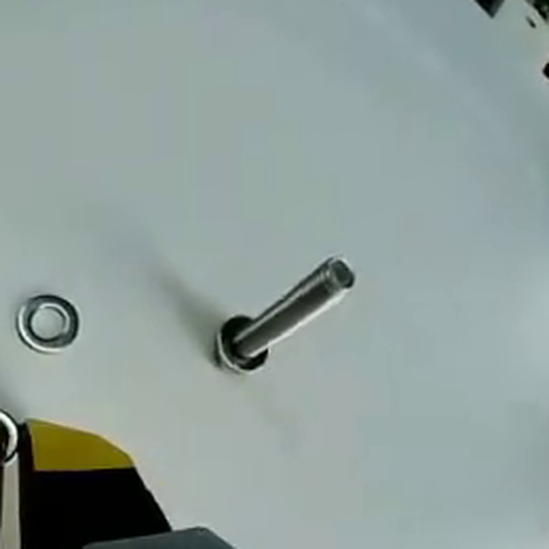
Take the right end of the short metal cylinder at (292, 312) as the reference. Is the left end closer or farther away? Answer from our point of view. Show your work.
Ends: left (231, 354); right (350, 266)
Axis, right to left (right, down, forward): (-0.50, 0.43, 0.75)
Result: farther away
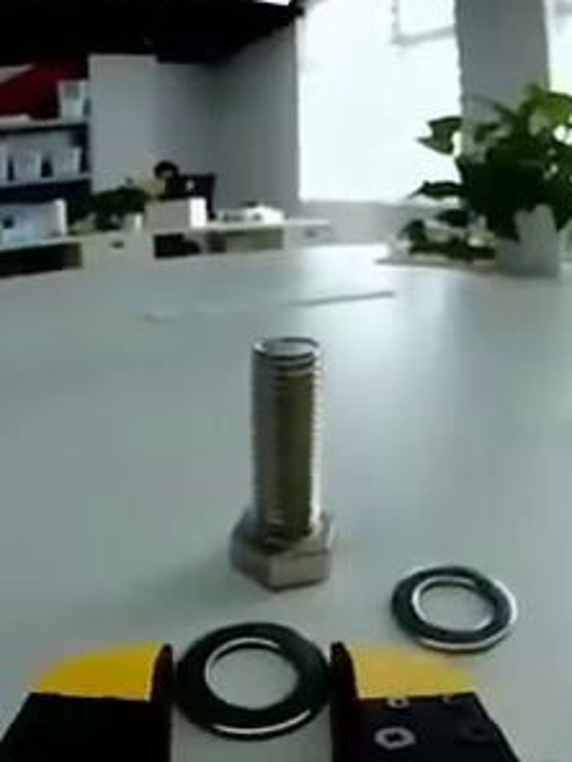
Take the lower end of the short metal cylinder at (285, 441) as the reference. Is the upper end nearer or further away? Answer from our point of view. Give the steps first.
Ends: upper (283, 338); lower (286, 544)
Axis, lower to upper (right, down, forward): (-0.02, -0.96, -0.29)
Result: nearer
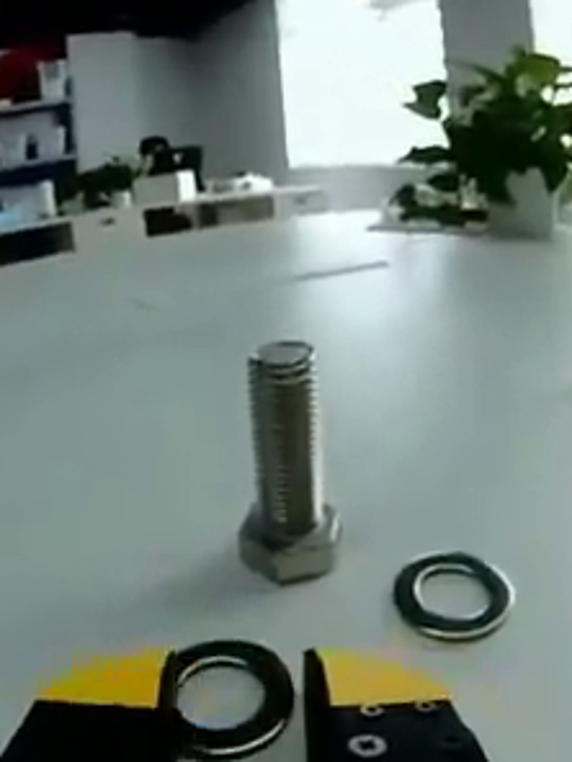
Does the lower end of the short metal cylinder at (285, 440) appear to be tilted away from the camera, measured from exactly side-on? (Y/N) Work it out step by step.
Ends: lower (294, 537); upper (276, 342)
Axis, upper to lower (right, down, forward): (0.09, 0.93, 0.36)
Result: Y
